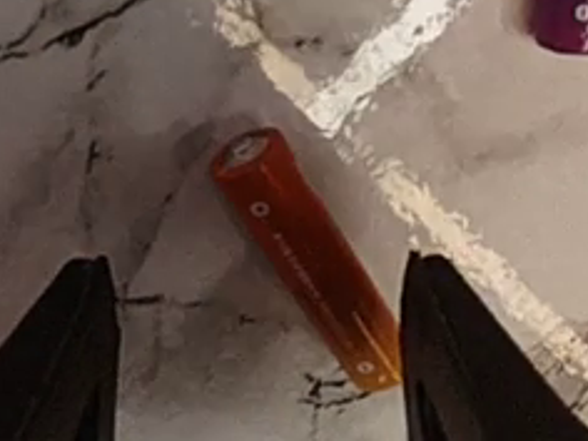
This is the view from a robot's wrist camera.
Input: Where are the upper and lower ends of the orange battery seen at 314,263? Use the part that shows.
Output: 235,139 and 396,385
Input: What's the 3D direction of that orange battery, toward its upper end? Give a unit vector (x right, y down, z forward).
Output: [-0.45, -0.73, -0.51]
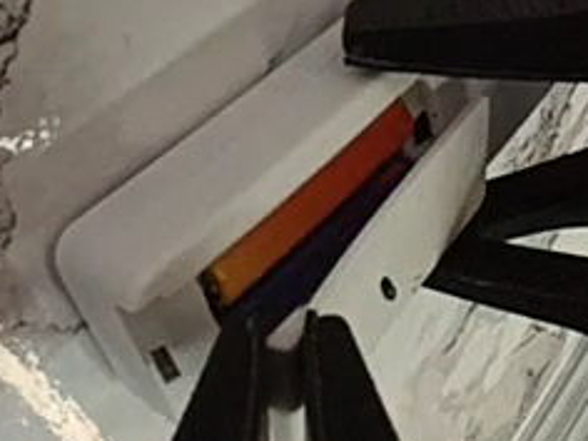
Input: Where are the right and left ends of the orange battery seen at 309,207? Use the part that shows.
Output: 411,112 and 205,299
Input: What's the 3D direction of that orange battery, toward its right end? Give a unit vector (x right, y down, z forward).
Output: [0.67, -0.62, 0.41]
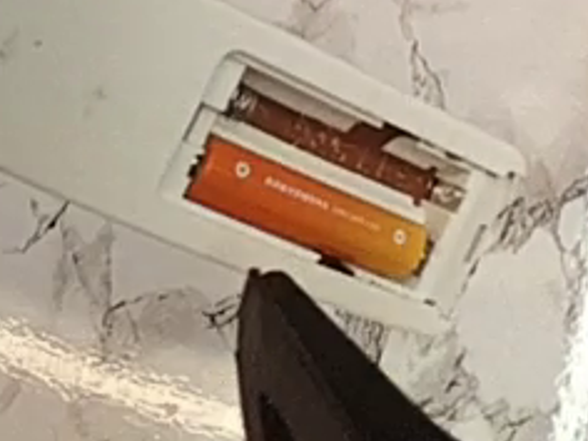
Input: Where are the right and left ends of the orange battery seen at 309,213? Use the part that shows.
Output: 424,257 and 196,166
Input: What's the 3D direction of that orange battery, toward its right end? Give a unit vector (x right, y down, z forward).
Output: [0.82, 0.34, 0.45]
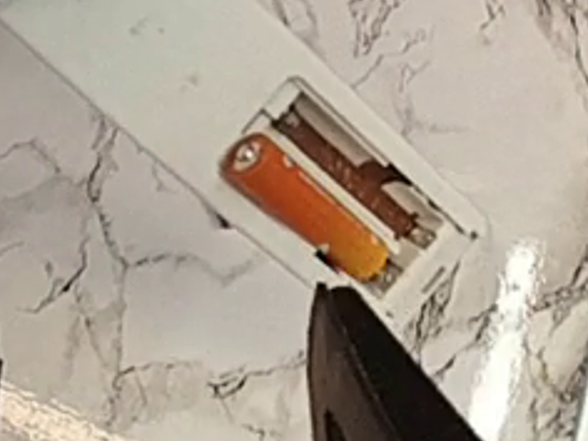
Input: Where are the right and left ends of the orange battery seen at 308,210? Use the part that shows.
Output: 383,274 and 234,145
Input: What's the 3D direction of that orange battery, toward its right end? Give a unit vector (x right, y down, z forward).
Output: [0.64, 0.56, 0.53]
